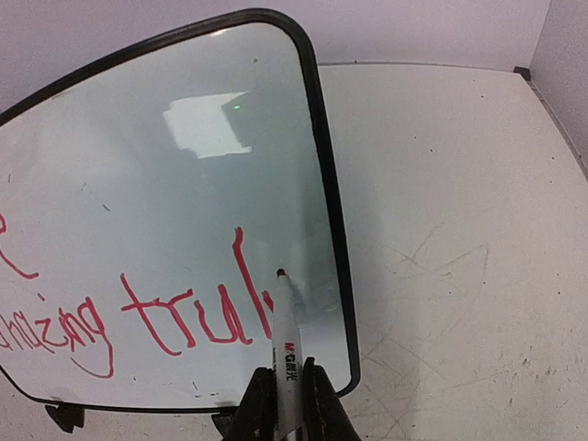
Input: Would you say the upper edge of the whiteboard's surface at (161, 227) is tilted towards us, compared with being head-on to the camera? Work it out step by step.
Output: Normal (right, down, forward): x=0.03, y=0.40, z=-0.91
Result: Yes
